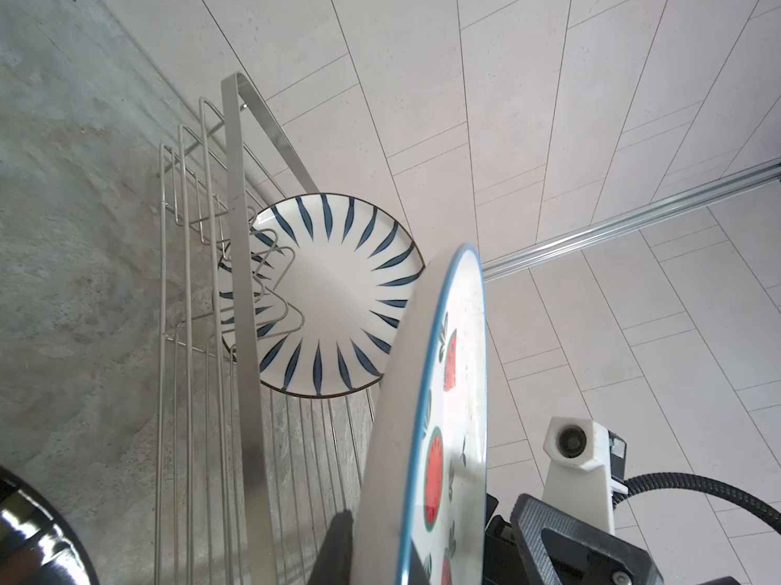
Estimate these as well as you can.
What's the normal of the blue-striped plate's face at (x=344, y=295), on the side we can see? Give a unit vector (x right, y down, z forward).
[0.10, -0.46, -0.88]
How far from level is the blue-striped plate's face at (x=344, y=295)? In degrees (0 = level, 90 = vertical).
69 degrees
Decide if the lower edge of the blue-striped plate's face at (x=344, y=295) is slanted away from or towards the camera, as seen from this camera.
towards the camera
